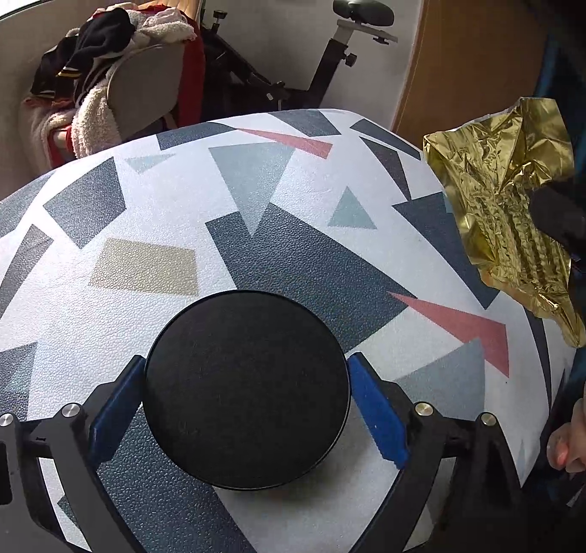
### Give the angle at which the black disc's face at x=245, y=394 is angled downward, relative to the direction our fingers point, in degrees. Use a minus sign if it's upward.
-42

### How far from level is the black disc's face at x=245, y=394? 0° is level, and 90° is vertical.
7 degrees

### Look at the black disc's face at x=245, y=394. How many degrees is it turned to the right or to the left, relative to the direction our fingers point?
2 degrees left

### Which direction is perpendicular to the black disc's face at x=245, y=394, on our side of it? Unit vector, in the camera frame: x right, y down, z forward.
(0.15, -0.48, -0.87)

